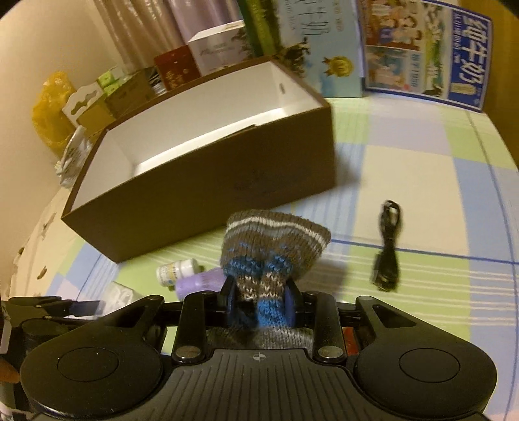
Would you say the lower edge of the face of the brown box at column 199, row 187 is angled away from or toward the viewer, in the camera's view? away from the viewer
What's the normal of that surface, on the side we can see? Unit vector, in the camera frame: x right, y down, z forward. [0.22, 0.73, -0.64]
